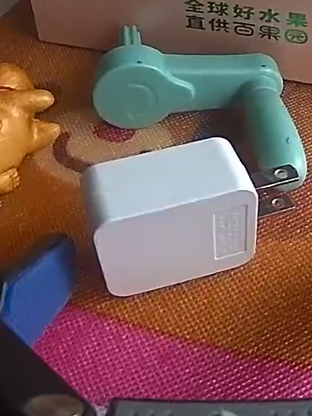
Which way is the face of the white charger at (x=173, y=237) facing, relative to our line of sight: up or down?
Down
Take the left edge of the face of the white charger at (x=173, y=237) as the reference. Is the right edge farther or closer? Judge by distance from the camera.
Farther
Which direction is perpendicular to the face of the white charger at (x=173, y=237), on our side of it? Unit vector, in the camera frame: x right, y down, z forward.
x=0.22, y=0.63, z=-0.74
